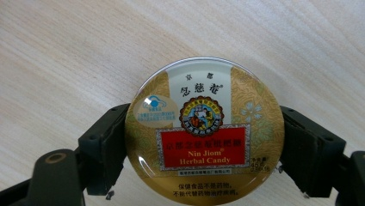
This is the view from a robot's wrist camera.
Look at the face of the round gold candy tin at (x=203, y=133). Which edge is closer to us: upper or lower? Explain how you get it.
Normal (right, down, forward): (-0.03, 0.22, -0.97)
Result: The upper edge.

